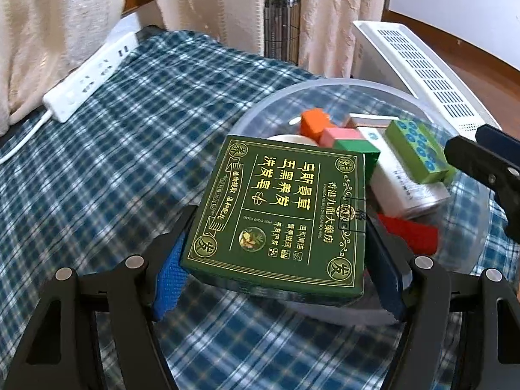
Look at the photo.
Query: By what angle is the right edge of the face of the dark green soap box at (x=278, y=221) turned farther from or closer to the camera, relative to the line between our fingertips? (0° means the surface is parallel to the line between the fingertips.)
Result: 0°
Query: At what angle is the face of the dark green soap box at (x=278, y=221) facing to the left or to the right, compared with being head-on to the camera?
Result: 0°
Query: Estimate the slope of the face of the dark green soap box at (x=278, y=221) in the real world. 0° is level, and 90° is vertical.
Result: 2°
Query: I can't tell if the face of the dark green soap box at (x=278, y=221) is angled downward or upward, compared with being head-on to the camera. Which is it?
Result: upward
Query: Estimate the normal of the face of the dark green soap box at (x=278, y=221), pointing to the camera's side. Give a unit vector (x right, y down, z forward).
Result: [-0.05, -0.50, -0.86]
